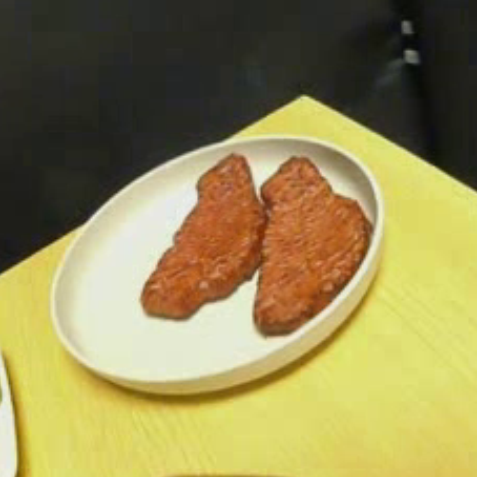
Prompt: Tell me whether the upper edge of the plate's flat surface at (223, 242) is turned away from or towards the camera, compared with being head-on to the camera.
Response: Away

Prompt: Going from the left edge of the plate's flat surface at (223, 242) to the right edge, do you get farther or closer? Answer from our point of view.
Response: Closer

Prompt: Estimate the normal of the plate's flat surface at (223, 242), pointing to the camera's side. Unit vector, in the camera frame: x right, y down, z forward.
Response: (-0.49, -0.64, -0.60)

